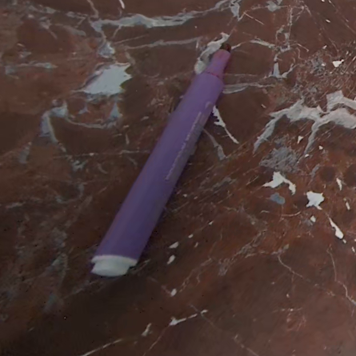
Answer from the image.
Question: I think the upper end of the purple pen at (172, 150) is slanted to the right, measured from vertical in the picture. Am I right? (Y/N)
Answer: Y

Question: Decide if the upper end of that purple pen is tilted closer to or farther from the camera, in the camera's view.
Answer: Farther.

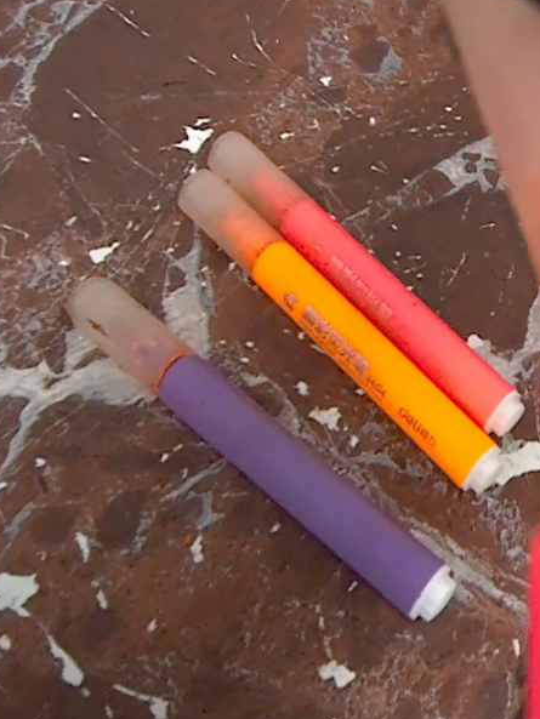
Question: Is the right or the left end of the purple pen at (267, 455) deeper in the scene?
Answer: Left.

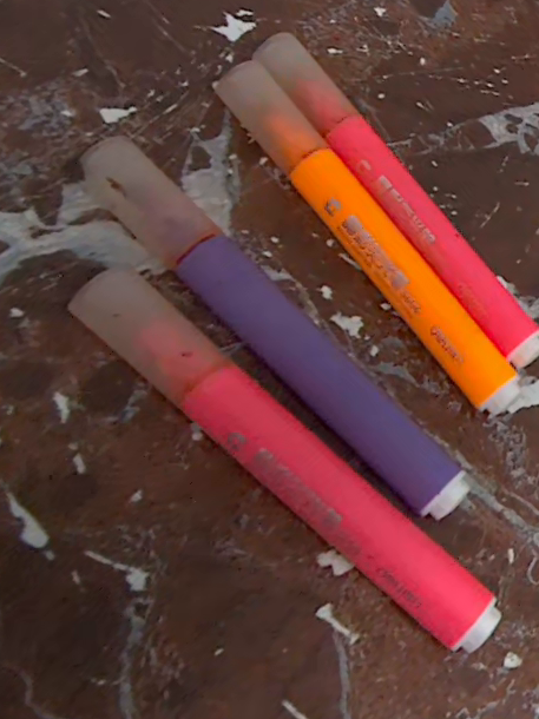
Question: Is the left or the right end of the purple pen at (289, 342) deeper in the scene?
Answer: Left.

